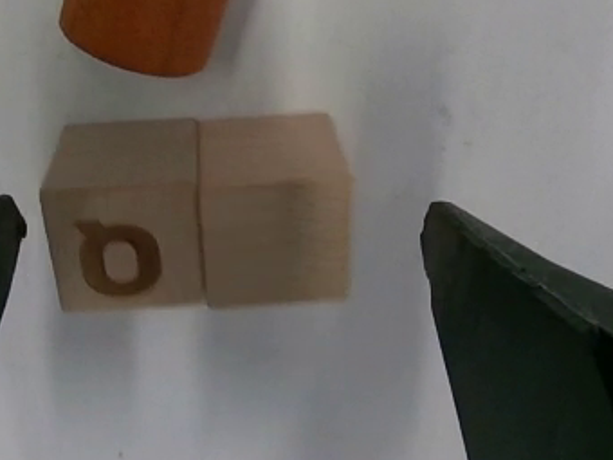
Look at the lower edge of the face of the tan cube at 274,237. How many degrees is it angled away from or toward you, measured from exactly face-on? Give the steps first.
Normal (right, down, forward): [0.15, 0.58, -0.80]
Result: 36 deg away
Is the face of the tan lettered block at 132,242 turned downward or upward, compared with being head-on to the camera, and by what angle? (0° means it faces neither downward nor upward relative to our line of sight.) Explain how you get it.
Normal (right, down, forward): [0.12, 0.56, -0.82]
Result: 35 deg down
